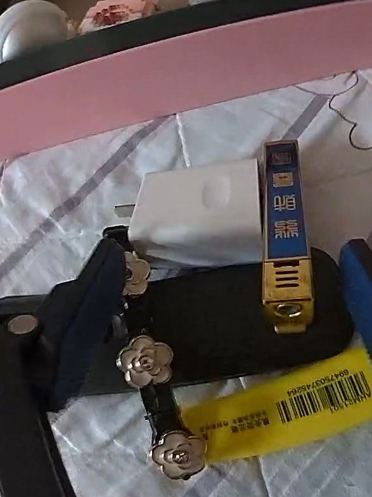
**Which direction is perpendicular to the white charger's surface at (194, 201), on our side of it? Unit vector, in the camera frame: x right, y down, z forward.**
(-0.21, -0.61, -0.77)

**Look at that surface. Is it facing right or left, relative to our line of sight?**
Left.

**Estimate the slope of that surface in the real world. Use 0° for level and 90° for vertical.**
11 degrees.

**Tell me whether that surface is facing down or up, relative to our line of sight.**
Up.

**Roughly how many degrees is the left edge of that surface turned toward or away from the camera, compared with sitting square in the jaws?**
9 degrees away.

